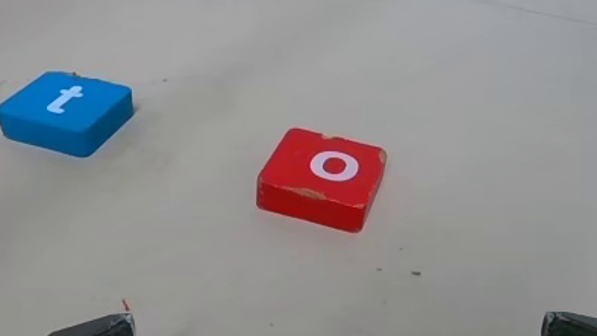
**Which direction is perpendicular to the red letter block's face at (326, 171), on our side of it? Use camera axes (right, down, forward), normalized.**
(0.08, -0.81, -0.58)

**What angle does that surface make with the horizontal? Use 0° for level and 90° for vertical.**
2 deg

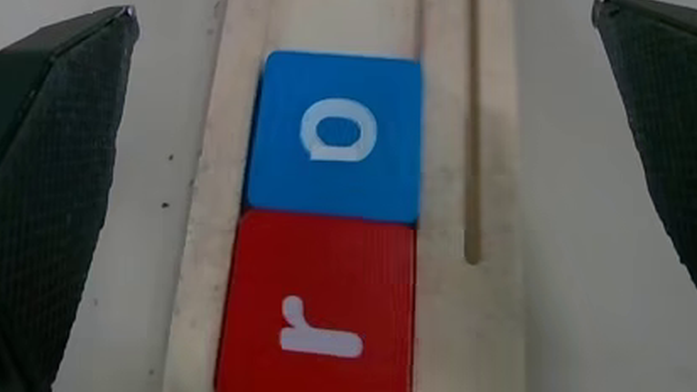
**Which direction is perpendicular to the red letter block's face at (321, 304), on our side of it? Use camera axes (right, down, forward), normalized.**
(0.01, -0.19, -0.98)

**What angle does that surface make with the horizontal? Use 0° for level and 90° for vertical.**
2 deg

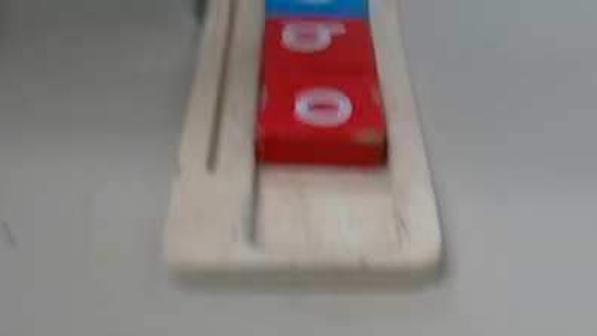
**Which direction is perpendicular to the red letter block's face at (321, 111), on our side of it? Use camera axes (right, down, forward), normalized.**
(0.00, -0.81, -0.59)

